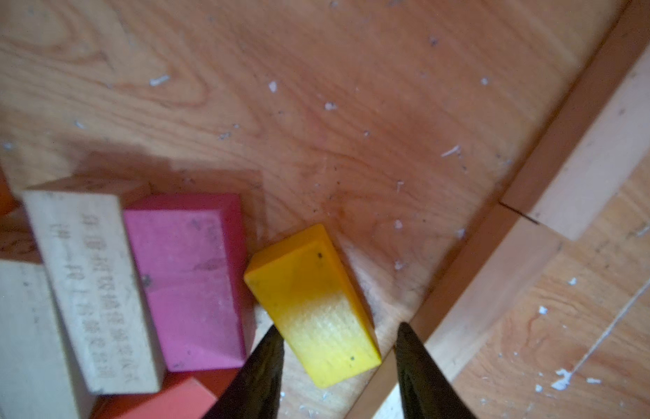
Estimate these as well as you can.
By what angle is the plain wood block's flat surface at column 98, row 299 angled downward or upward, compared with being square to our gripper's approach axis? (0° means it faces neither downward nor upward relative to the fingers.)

up by 8°

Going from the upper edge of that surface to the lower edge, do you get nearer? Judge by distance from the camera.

no

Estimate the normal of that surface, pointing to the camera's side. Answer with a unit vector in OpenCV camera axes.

[0.03, 0.35, -0.94]

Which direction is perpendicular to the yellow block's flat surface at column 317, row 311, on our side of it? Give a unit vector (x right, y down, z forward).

[0.02, 0.36, -0.93]

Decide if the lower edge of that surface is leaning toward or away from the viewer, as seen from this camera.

away

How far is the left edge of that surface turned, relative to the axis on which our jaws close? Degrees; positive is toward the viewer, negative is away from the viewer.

4

